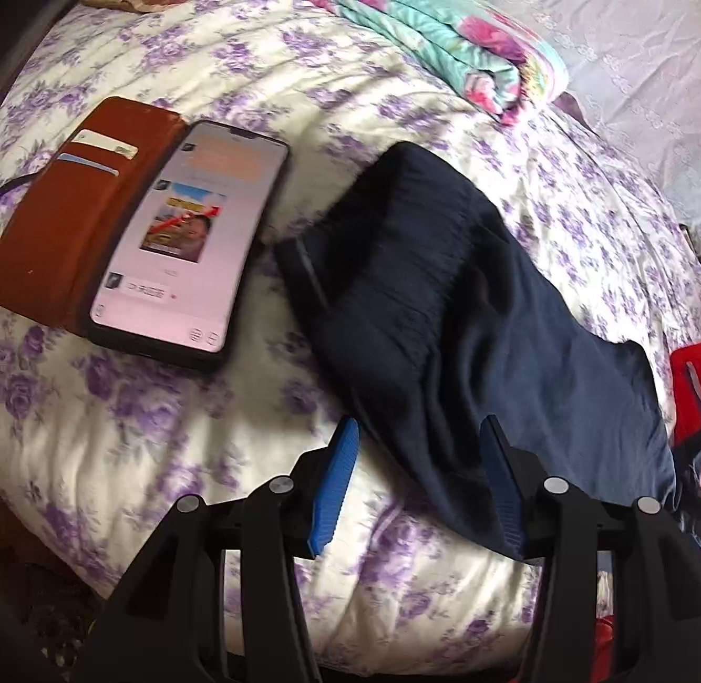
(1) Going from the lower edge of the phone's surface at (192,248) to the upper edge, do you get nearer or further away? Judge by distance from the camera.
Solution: Further away.
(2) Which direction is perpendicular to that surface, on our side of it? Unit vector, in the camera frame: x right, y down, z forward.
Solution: x=0.40, y=-0.31, z=-0.86
